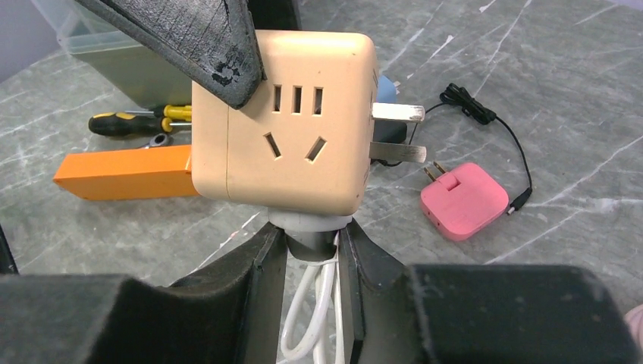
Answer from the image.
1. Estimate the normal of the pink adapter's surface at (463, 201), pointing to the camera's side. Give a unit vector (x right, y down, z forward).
[-0.18, -0.49, -0.85]
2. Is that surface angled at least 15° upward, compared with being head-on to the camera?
yes
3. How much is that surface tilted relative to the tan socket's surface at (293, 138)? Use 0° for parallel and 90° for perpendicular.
39°
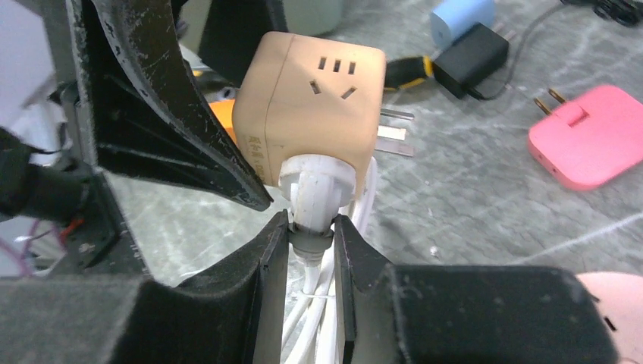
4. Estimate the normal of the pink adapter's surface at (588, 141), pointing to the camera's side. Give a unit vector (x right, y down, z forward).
[-0.41, -0.32, -0.85]
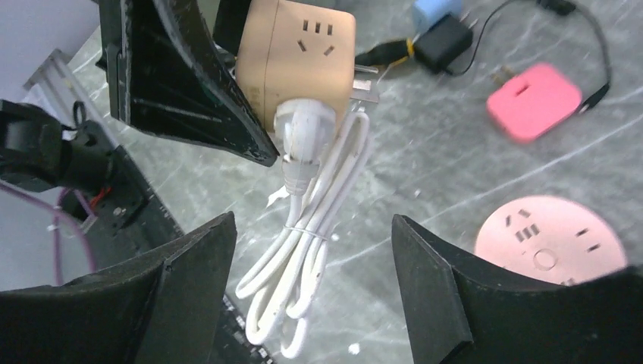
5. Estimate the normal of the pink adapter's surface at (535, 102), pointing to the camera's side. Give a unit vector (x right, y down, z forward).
[-0.37, -0.23, -0.90]
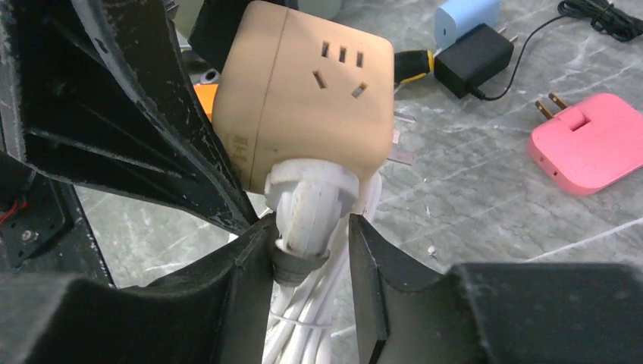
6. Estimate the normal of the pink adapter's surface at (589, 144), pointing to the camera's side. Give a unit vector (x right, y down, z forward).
[-0.30, -0.36, -0.88]
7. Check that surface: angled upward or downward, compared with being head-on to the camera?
upward
